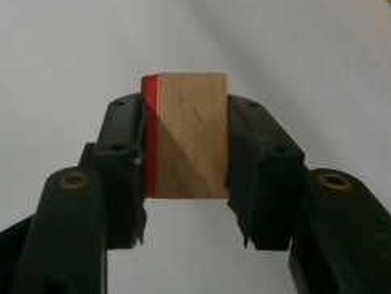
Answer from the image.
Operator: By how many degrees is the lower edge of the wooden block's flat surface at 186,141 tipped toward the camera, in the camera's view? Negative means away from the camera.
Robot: 3
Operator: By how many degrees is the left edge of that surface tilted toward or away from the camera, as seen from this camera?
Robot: 0 deg
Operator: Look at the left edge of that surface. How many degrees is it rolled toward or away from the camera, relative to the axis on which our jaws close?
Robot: Away from the camera by 6 deg
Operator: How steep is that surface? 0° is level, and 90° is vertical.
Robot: 8 deg
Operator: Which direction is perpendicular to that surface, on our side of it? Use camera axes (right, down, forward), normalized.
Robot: (0.03, -0.03, -1.00)
